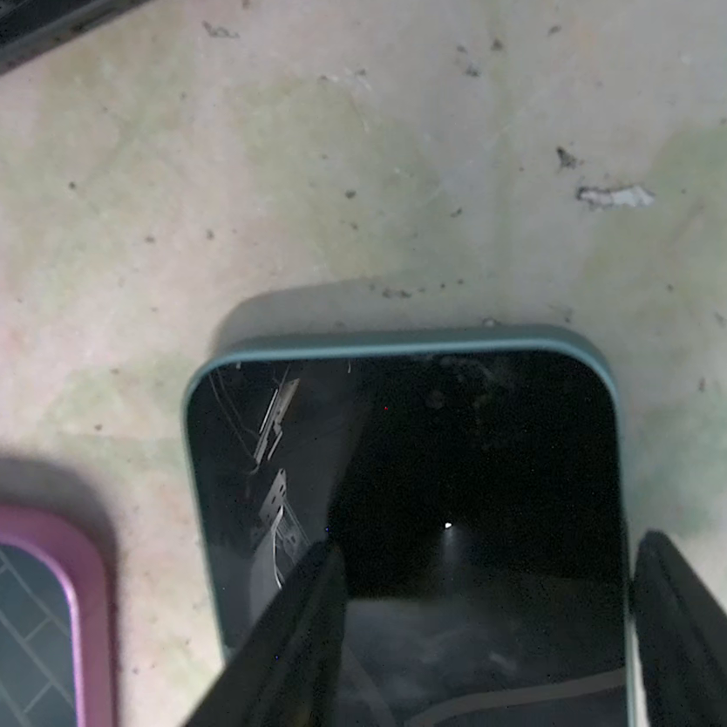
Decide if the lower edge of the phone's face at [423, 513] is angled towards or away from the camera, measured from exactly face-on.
away
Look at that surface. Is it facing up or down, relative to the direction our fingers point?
up
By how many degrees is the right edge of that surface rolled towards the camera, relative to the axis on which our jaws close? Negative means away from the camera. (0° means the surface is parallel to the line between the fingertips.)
3
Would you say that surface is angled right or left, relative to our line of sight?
left
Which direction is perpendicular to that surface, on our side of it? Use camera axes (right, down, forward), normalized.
(-0.24, 0.37, -0.90)
